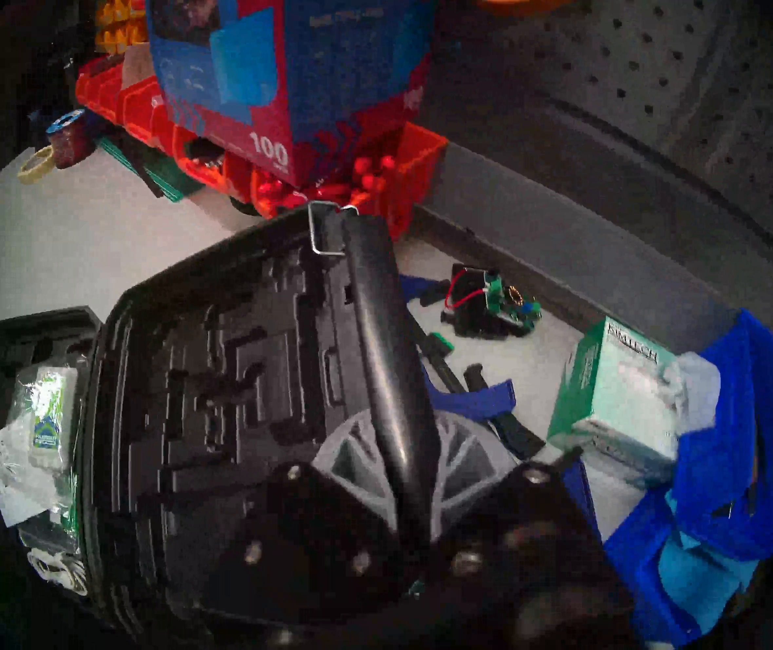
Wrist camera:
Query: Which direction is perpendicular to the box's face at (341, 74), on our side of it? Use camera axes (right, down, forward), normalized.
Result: x=0.78, y=0.55, z=-0.30
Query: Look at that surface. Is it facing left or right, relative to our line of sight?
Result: Right
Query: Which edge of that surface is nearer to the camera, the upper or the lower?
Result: Upper
